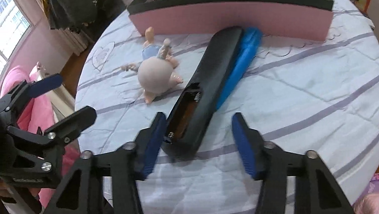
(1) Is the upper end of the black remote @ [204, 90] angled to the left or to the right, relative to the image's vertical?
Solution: to the right
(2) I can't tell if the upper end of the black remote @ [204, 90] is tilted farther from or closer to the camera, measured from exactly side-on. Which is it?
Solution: farther from the camera
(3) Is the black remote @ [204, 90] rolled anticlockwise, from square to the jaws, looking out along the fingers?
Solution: no
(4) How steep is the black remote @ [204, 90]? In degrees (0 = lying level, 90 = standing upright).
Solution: 1 degree
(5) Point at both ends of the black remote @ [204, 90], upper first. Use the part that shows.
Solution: [234, 24] and [172, 155]
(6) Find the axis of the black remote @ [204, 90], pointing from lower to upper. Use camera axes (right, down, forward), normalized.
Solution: (0.43, -0.86, 0.27)
